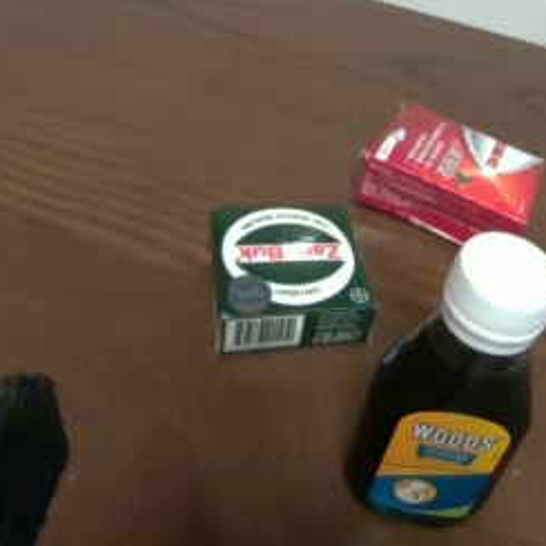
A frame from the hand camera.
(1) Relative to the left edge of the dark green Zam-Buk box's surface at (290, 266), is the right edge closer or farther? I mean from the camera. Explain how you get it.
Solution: Normal (right, down, forward): x=0.11, y=-0.63, z=-0.77
Result: Farther.
